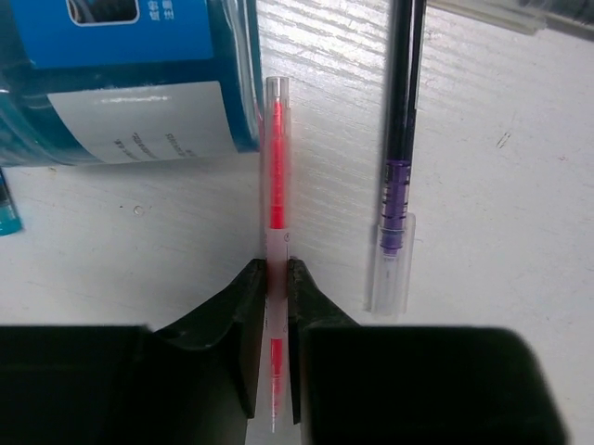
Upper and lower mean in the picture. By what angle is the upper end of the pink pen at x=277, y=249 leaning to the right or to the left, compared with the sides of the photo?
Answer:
0 deg
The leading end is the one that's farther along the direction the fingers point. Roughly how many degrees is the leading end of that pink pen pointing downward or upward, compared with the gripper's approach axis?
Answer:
upward by 56 deg
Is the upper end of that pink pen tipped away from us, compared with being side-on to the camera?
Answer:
no
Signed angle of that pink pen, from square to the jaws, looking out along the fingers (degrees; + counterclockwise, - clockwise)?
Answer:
-1
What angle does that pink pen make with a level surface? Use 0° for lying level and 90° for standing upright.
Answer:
1 deg
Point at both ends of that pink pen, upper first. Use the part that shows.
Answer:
x=276, y=77 and x=277, y=431
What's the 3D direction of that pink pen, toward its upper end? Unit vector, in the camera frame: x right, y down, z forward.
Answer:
x=0.01, y=-0.96, z=-0.28
